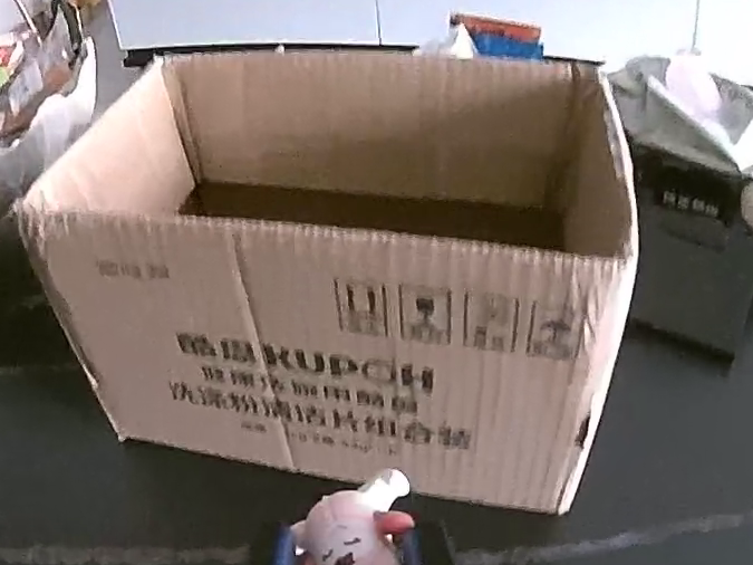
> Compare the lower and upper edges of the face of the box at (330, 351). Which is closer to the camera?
the upper edge
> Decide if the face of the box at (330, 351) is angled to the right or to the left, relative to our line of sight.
to the left
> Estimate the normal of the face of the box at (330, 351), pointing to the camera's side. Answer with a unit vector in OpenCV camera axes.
(-0.23, 0.66, -0.72)
